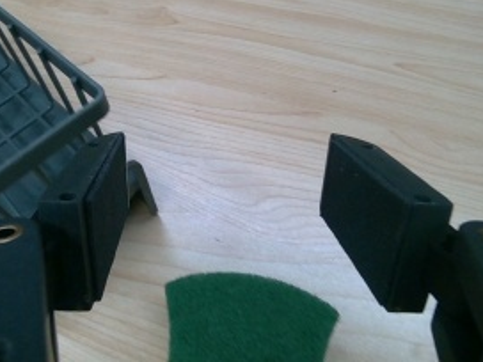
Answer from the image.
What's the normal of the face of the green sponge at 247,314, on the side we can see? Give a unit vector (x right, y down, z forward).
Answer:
[0.00, -0.49, -0.87]
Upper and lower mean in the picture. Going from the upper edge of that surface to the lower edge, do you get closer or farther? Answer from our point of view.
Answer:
closer
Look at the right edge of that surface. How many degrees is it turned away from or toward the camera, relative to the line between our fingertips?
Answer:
toward by 7°
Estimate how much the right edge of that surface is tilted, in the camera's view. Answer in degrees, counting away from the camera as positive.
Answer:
1
